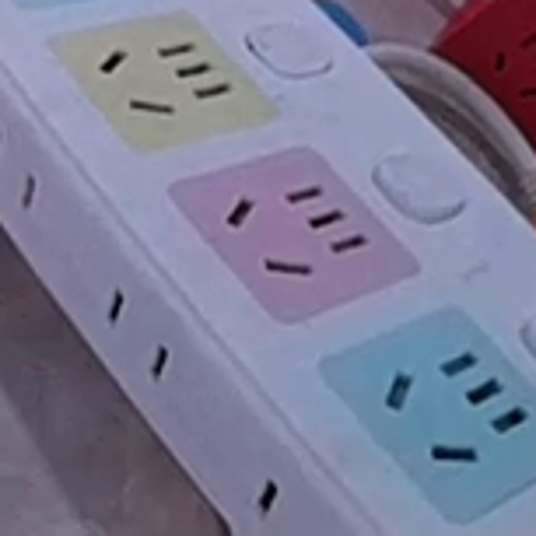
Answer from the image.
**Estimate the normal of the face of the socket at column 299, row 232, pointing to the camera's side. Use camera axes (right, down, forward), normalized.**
[0.20, -0.68, -0.71]

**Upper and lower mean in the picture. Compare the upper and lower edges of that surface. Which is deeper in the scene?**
upper

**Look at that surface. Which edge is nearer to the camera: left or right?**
left

